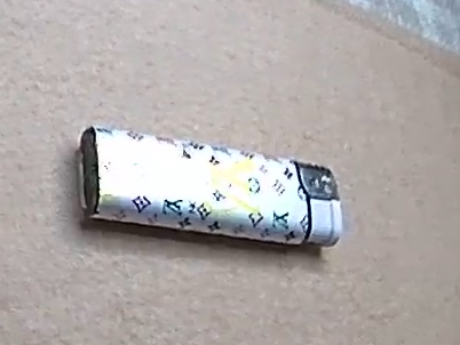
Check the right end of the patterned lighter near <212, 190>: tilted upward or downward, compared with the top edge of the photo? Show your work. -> Ends: right <345, 212>; left <76, 170>
Result: down
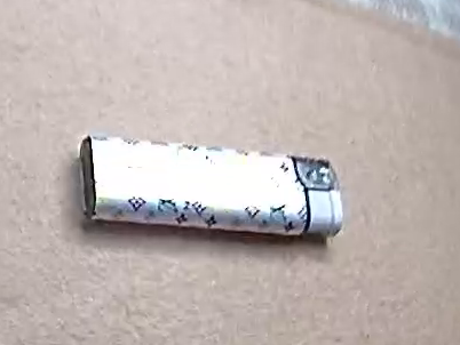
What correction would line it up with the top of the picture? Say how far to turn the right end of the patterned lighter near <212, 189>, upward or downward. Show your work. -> Ends: right <344, 203>; left <79, 176>
Result: turn it up by 6 degrees
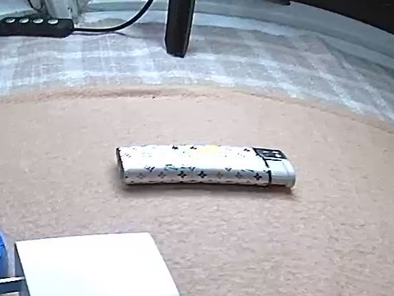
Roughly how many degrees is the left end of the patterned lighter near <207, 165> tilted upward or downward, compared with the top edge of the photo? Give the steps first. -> Ends: left <118, 168>; right <295, 169>
Result: up by 1 degree
